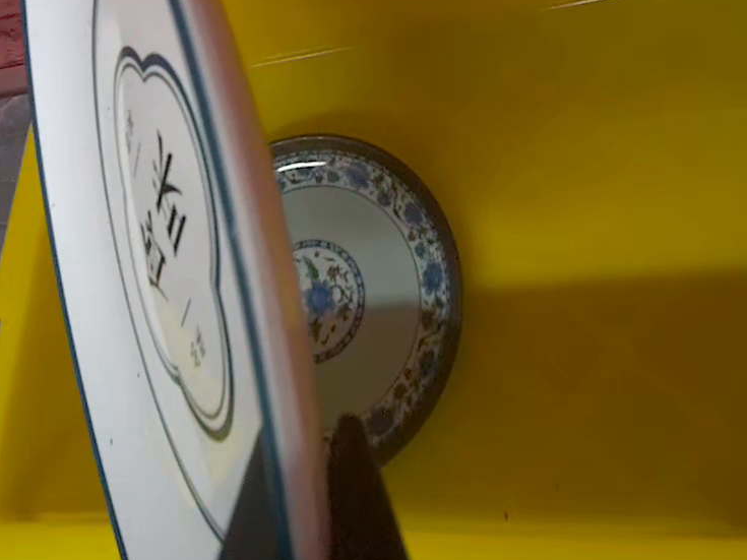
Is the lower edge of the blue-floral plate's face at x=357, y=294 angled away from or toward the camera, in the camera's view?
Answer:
Toward the camera.
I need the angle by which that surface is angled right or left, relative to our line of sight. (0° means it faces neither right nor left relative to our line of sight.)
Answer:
16 deg left.
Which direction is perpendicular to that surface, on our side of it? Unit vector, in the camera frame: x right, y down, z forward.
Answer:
[-0.24, -0.26, -0.94]
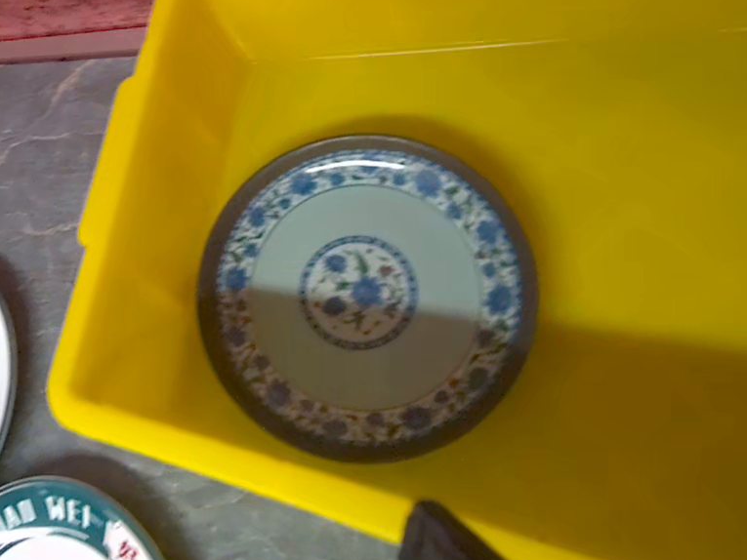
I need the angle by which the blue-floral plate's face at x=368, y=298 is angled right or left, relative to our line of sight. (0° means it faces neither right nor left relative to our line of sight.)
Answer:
11 deg left.
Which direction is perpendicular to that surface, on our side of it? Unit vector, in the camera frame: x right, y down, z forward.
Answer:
[-0.18, -0.31, -0.94]
